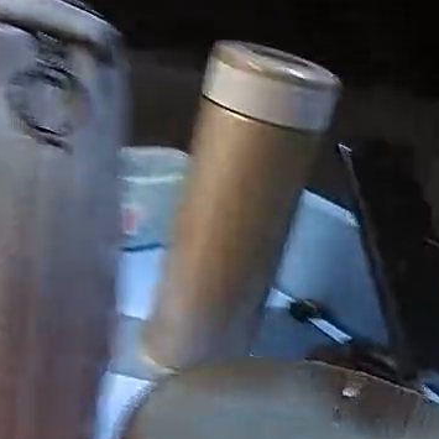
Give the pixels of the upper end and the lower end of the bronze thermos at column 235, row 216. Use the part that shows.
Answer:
column 282, row 51 and column 186, row 380
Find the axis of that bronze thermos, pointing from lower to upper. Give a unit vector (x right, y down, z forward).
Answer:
(0.26, -0.90, -0.34)
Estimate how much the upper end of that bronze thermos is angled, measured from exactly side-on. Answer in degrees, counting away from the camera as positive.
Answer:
-21
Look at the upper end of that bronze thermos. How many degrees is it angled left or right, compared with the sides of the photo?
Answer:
right by 16 deg
